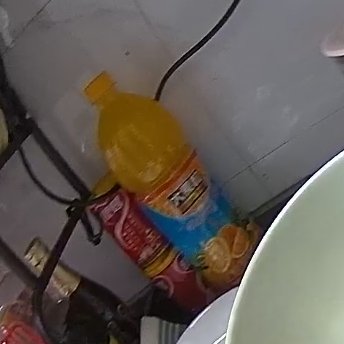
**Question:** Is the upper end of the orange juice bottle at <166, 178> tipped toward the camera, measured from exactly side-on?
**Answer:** Yep.

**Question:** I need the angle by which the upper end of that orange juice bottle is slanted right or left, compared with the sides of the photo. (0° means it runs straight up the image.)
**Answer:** 37 degrees left.

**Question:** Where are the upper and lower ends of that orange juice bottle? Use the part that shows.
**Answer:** <96, 77> and <246, 274>

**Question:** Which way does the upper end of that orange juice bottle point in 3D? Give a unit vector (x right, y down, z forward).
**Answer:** (-0.64, -0.75, -0.14)

